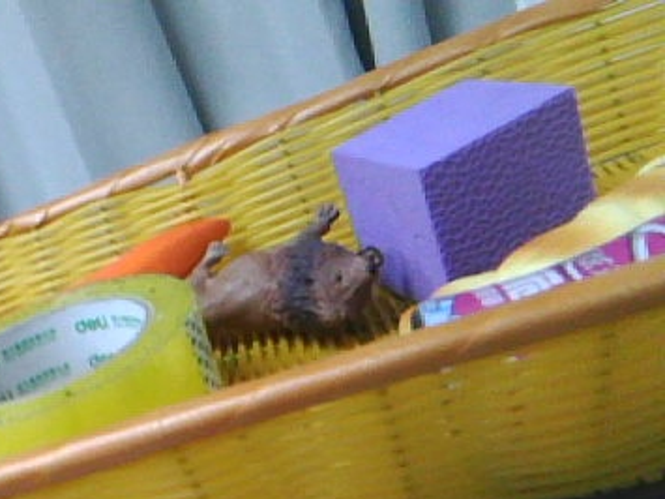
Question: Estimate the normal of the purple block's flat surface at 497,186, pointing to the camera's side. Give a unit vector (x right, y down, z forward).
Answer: (0.45, 0.22, -0.86)

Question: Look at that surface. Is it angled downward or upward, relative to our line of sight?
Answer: down

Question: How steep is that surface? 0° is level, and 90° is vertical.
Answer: 89 degrees

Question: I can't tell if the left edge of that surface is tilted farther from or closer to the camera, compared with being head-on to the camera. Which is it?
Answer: closer

